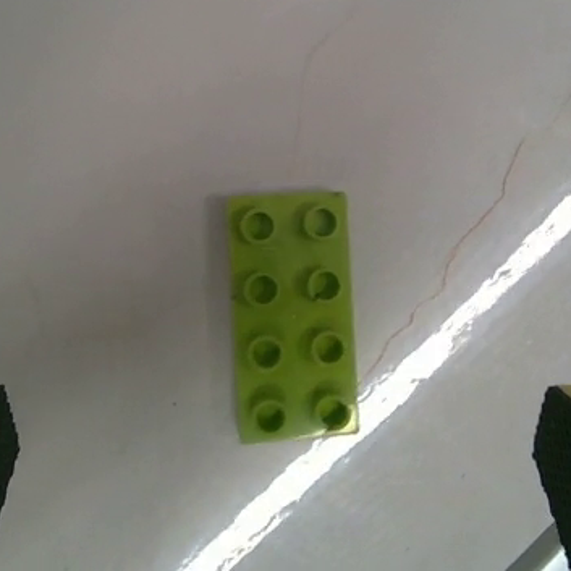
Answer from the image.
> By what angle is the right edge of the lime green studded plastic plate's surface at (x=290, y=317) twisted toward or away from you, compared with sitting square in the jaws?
Away by 5 degrees.
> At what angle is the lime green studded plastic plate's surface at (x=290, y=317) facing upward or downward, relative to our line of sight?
Down by 9 degrees.
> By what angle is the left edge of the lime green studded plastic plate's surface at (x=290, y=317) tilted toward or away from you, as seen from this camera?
Toward by 7 degrees.
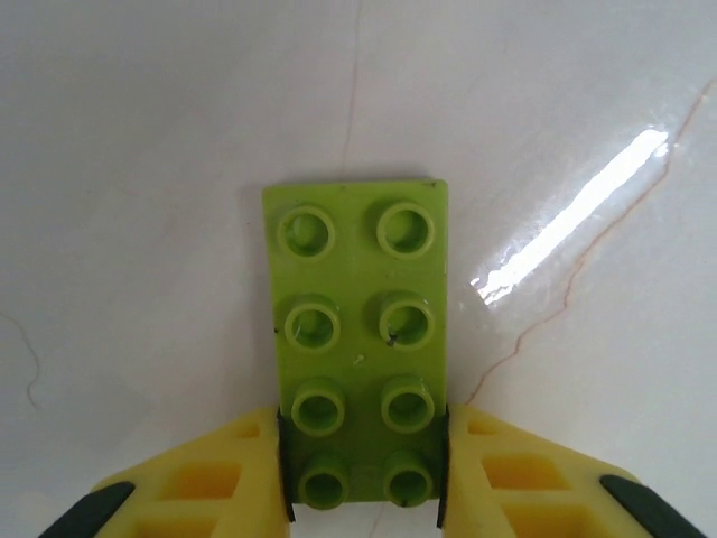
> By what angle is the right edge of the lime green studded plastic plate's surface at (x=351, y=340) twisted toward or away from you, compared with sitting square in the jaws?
Away by 1 degree.
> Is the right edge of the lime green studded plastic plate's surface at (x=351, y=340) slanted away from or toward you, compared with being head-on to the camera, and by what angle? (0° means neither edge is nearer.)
0 degrees.
